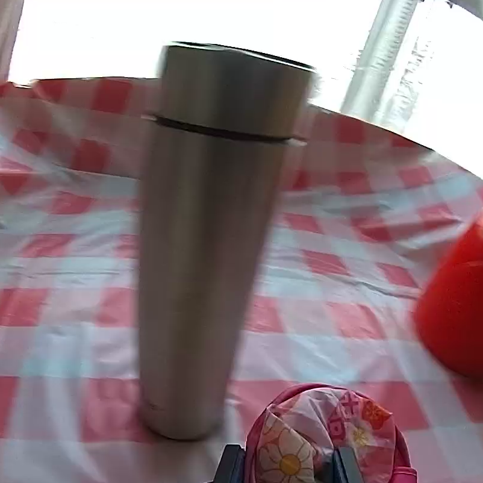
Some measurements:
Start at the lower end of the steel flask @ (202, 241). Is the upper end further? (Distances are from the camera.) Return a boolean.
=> false
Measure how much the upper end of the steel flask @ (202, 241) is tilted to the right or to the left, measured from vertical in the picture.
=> right by 7 deg
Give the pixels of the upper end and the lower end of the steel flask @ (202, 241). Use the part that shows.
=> (236, 47) and (187, 440)
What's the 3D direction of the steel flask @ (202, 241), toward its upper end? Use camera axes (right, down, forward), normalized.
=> x=0.16, y=-0.87, z=-0.48
